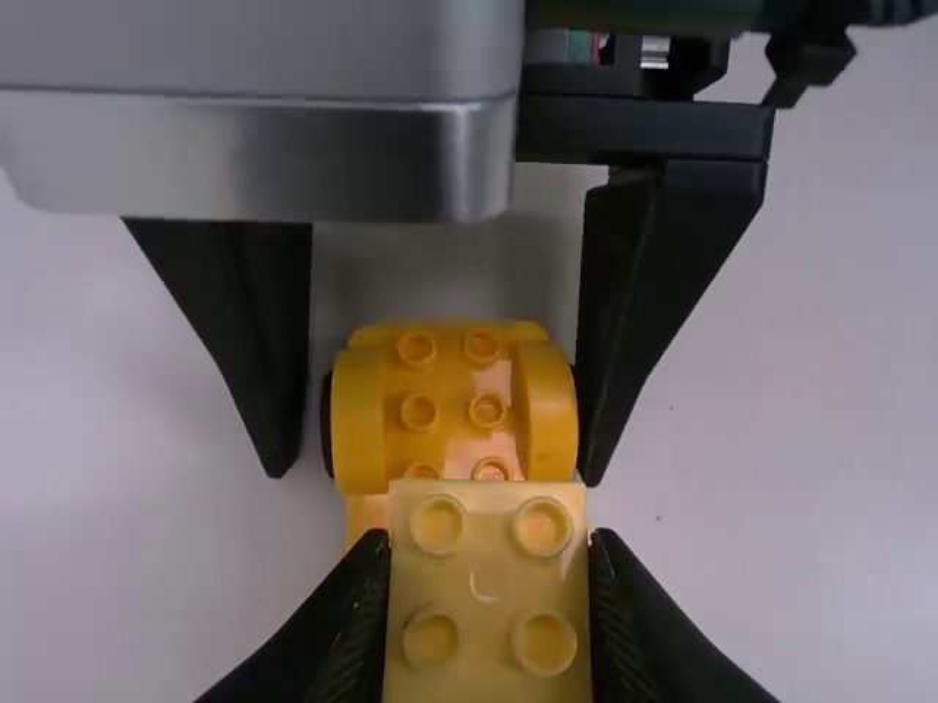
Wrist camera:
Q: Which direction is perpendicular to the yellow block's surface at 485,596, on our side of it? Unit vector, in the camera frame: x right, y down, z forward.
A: [-0.01, -0.40, -0.92]
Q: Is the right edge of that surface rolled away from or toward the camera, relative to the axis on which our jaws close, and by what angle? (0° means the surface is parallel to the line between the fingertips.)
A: 1 degree away from the camera
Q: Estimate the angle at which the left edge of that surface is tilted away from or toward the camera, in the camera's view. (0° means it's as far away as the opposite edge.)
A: 1 degree toward the camera
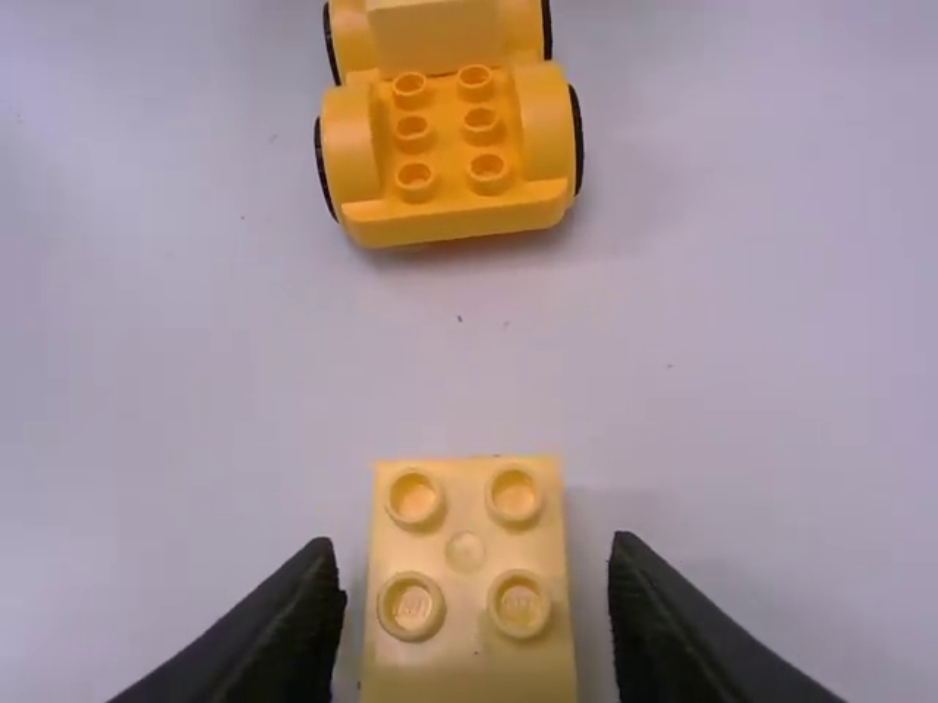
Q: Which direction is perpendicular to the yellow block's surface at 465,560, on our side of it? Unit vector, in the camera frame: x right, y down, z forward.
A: [-0.09, -0.49, -0.87]
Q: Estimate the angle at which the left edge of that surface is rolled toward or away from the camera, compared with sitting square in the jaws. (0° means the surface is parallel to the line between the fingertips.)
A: 4 degrees away from the camera
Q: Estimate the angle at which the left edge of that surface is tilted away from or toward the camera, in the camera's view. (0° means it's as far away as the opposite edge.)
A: 5 degrees away from the camera
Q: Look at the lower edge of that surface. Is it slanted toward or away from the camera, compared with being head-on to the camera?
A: toward the camera
